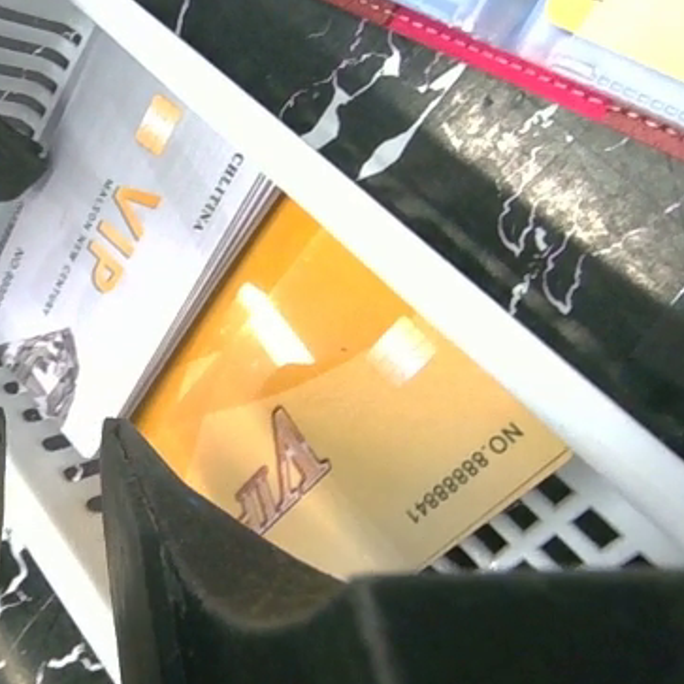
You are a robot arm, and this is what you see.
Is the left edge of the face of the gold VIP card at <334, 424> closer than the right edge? No.
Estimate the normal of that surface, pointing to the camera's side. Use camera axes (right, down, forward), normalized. x=-0.47, y=0.06, z=-0.88
